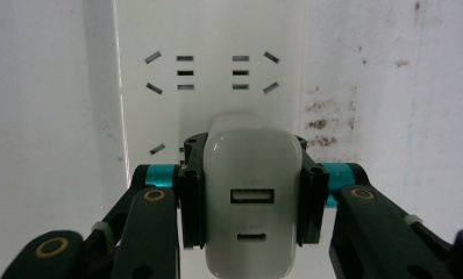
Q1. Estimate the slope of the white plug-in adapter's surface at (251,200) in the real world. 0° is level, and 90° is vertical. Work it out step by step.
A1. Normal (right, down, forward): [0.08, 0.21, -0.97]
Up: [0.12, 0.18, -0.98]
Result: 3°

